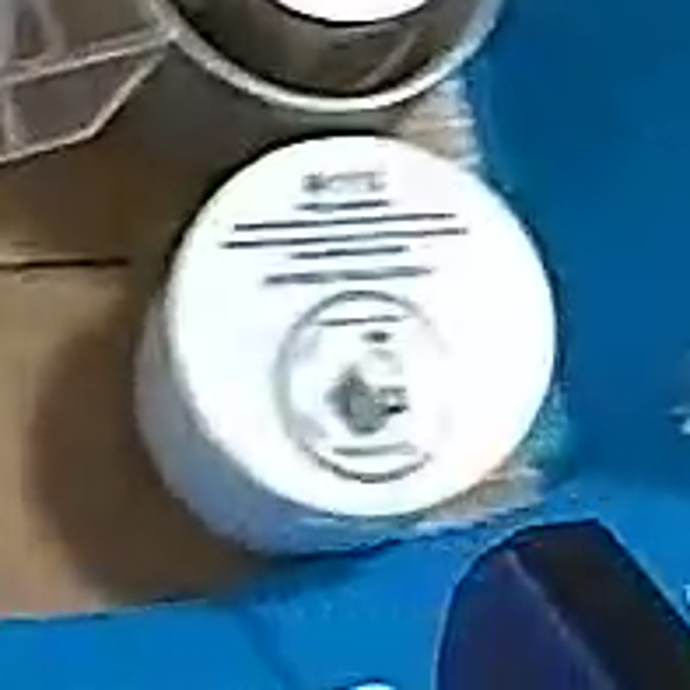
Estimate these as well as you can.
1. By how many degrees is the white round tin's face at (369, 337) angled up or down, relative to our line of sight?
up by 15 deg
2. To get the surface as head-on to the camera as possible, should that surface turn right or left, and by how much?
turn it left by 15 deg
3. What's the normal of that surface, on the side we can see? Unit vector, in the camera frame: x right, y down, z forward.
[0.25, -0.24, -0.94]
